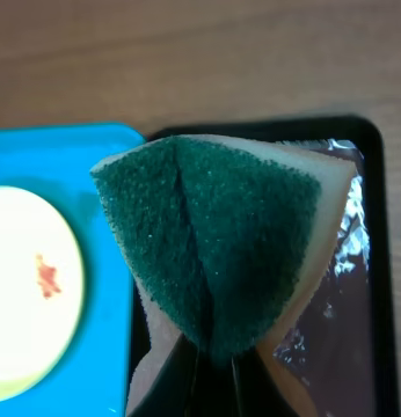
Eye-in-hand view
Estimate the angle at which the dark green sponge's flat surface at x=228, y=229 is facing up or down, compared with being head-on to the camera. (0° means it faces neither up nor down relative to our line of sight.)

up by 4°

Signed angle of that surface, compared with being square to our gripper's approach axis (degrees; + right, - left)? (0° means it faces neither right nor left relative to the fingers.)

-8

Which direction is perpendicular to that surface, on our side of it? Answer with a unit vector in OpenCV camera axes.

(-0.16, -0.12, -0.98)

